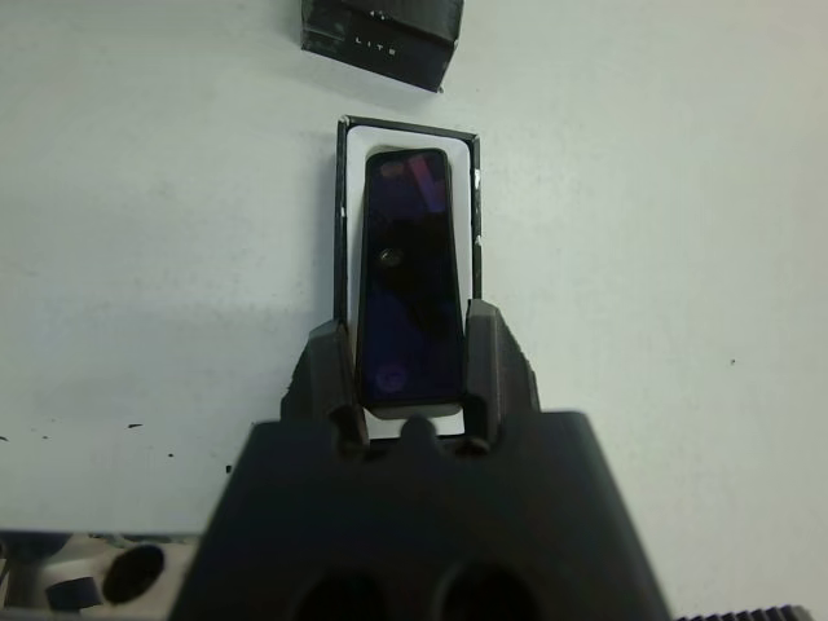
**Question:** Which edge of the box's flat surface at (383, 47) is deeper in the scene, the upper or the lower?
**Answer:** The lower edge.

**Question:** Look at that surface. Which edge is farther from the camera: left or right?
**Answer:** The left edge.

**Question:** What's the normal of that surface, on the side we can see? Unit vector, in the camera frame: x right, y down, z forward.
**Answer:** x=-0.17, y=0.96, z=-0.20

